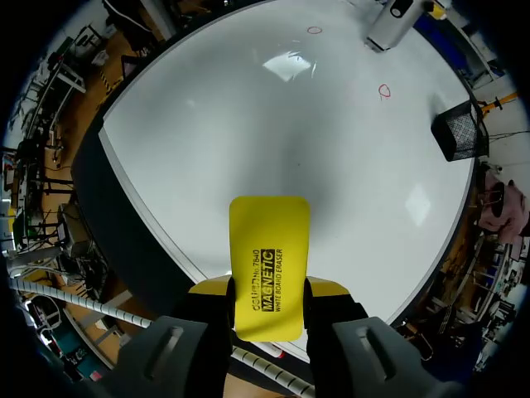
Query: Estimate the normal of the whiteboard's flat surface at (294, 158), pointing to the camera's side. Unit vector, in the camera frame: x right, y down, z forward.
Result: [-0.02, -0.02, -1.00]
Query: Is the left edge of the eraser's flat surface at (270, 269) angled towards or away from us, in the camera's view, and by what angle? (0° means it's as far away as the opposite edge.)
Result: 1° away.
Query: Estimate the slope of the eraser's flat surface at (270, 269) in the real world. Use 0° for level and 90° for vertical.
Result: 2°.
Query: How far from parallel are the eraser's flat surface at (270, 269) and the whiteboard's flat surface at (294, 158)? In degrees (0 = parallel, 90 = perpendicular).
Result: 2°.
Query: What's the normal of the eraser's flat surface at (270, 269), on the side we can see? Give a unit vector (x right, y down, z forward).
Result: [-0.04, -0.05, -1.00]
